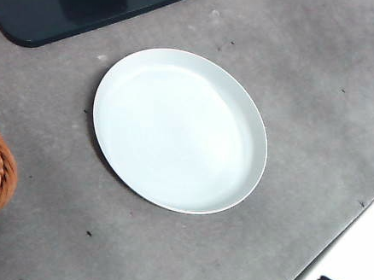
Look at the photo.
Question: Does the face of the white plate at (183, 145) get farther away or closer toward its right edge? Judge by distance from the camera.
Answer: Farther away

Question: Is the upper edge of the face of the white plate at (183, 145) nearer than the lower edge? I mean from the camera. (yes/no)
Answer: No

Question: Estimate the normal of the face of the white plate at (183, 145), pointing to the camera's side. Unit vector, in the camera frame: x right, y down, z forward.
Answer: [0.37, -0.45, -0.81]

